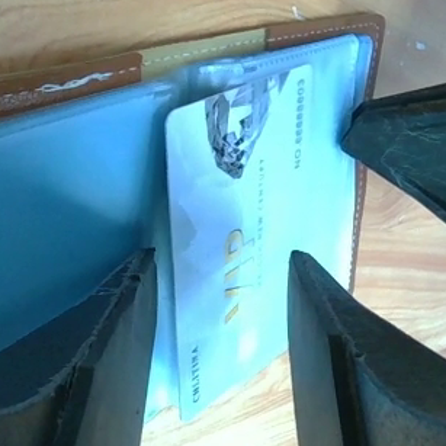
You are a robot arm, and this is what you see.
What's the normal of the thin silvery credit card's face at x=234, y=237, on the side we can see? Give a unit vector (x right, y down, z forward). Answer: (0.75, 0.29, -0.59)
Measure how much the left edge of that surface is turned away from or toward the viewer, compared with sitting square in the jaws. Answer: toward the viewer by 49 degrees
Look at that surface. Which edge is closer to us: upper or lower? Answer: the upper edge
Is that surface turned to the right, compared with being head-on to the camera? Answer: yes
